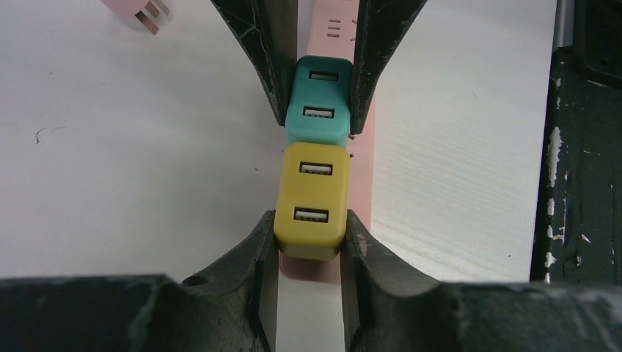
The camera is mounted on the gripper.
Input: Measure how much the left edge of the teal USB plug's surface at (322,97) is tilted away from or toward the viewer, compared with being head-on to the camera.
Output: 4° toward
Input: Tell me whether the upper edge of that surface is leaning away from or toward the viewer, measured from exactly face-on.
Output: away
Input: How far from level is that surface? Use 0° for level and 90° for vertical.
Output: 2°
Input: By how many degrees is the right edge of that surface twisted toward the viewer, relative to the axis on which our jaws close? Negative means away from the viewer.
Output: -2
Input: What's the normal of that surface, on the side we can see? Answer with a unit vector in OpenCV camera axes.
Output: [0.02, -0.34, -0.94]
